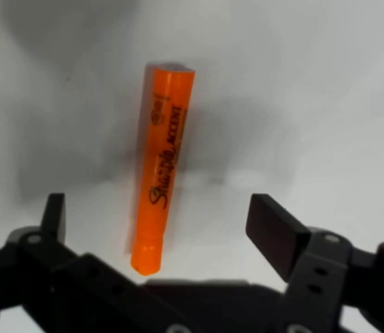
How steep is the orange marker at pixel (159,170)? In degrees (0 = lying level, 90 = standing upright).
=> 4°.
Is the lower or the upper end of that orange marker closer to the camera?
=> The upper end.
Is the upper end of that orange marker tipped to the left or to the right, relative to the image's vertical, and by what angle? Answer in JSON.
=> {"direction": "right", "degrees": 8}
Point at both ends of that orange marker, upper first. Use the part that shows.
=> (173,65) and (145,275)
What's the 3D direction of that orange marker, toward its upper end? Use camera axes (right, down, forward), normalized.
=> [0.15, -0.93, -0.32]
